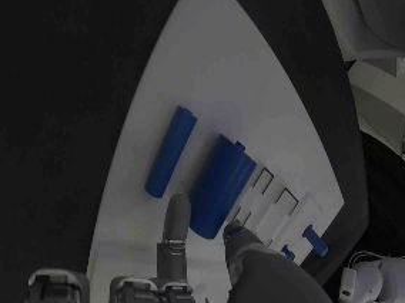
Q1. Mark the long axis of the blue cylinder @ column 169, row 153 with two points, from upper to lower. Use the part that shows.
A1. column 188, row 110 and column 152, row 195

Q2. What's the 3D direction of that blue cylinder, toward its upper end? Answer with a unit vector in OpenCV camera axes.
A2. (0.51, -0.85, -0.10)

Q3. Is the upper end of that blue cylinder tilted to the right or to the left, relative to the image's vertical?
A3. right

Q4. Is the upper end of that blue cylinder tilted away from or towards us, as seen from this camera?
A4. towards

